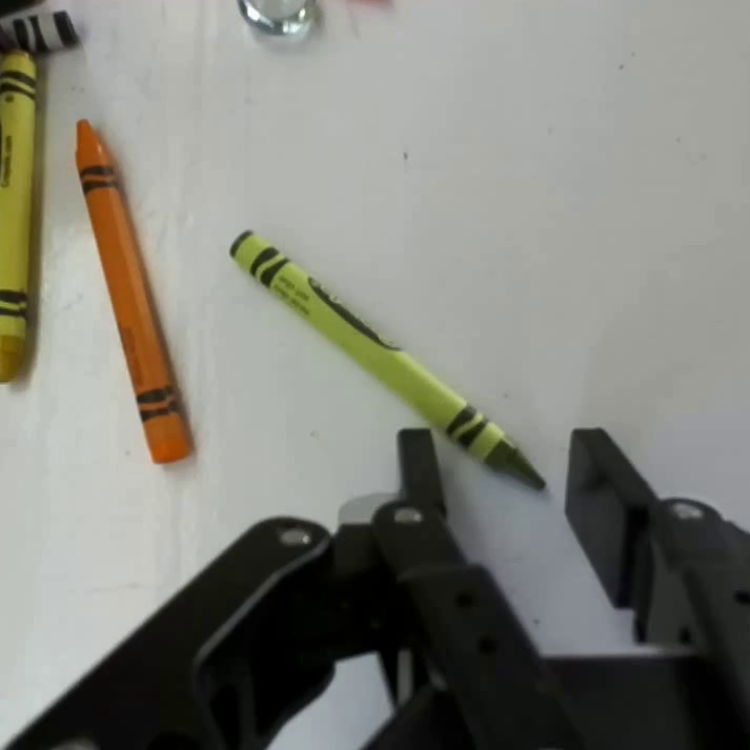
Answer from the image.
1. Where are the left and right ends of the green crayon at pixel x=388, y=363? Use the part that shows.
x=235, y=240 and x=542, y=487
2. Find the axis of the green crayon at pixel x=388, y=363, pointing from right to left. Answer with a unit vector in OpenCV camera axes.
x=-0.76, y=-0.62, z=0.18
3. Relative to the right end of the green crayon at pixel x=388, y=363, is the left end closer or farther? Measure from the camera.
farther
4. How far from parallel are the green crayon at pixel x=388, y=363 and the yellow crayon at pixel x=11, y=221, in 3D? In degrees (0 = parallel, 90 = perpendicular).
45°
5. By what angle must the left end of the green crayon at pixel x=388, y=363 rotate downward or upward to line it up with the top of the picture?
turn it 39° downward
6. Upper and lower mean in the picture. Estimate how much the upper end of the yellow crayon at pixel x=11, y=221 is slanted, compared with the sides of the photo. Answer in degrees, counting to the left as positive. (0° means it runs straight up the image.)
-3
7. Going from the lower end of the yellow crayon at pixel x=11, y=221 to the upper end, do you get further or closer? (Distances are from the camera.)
further
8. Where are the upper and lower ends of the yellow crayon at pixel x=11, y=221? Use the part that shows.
x=20, y=51 and x=2, y=382
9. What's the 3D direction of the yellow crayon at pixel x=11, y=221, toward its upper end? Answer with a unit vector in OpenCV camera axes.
x=-0.08, y=-0.96, z=0.27
